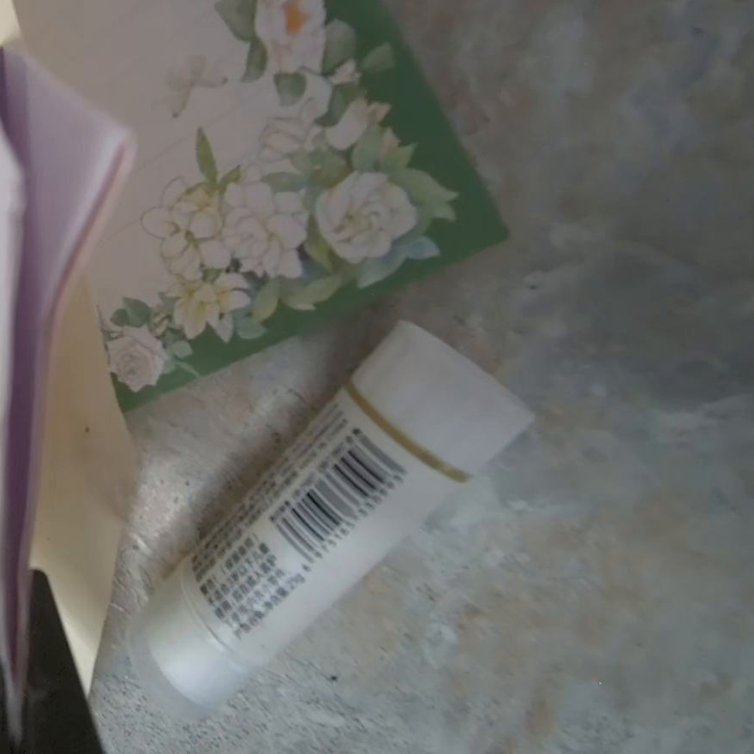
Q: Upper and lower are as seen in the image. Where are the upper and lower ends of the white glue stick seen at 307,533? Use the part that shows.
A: 473,363 and 149,694
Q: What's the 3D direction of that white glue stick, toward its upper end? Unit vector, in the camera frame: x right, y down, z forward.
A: [0.64, -0.76, -0.11]
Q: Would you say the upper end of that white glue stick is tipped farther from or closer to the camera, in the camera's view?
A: closer to the camera
